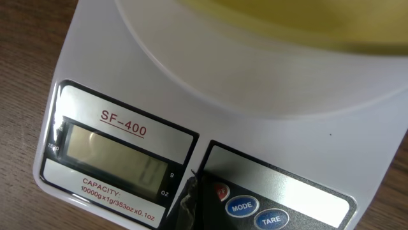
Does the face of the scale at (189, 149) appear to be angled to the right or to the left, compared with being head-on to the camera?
to the left
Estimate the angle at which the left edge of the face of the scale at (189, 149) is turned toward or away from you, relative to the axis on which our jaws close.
away from me by 7°
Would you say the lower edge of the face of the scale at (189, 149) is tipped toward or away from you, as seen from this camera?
away from me
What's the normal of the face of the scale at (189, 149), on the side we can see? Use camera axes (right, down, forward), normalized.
x=-0.12, y=0.14, z=-0.98
